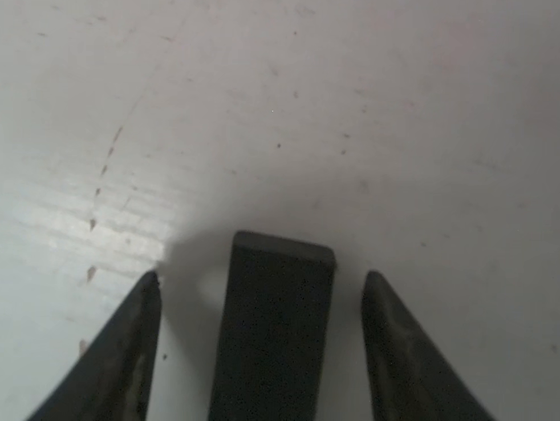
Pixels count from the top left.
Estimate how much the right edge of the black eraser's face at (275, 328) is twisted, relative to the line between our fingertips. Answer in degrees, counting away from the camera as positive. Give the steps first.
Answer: Normal (right, down, forward): (0.00, 0.28, -0.96)
Line between the fingertips: (1.00, 0.00, 0.06)
Result: -4
